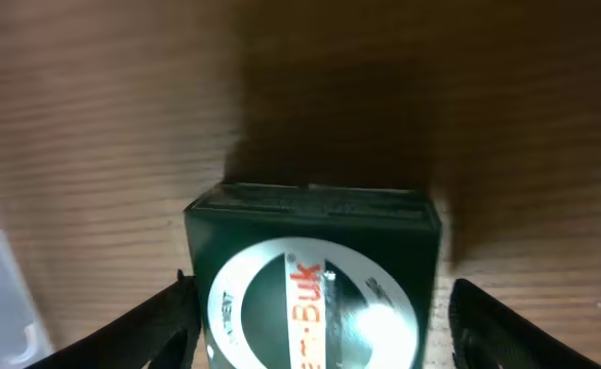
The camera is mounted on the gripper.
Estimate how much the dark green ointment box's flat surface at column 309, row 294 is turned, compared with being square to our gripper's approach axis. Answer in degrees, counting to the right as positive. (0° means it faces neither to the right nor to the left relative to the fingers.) -7
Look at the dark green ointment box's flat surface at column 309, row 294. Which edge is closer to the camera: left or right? right
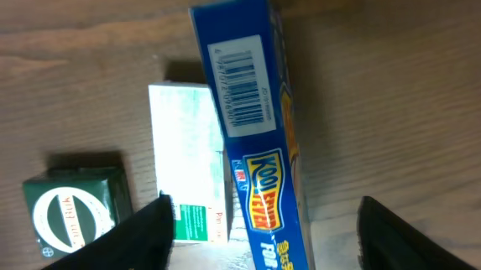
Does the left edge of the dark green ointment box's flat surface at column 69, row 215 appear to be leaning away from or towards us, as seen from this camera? away
